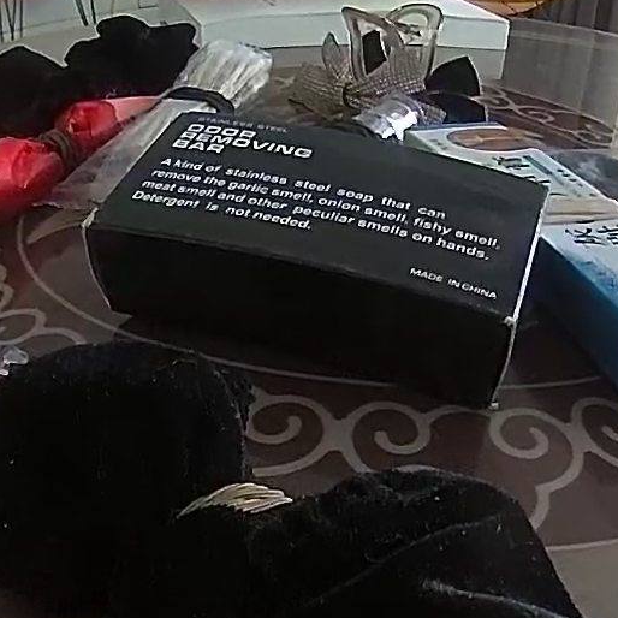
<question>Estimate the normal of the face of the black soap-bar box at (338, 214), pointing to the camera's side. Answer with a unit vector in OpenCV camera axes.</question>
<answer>(0.00, -0.70, -0.71)</answer>
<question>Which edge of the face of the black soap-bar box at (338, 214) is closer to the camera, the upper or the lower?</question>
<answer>lower</answer>
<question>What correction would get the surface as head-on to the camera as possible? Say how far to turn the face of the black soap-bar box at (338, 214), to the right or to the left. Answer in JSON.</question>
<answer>{"turn": "left", "degrees": 2}</answer>
